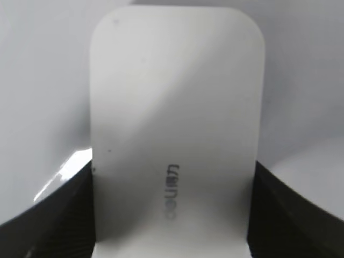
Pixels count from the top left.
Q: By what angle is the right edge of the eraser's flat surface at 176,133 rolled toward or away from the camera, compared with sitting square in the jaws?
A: 0 degrees
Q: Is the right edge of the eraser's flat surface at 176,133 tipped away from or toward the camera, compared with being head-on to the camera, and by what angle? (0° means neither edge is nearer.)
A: away by 2 degrees
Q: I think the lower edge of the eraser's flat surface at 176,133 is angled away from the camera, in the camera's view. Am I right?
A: yes
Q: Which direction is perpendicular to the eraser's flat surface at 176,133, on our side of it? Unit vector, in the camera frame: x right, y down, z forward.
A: x=0.02, y=0.20, z=-0.98
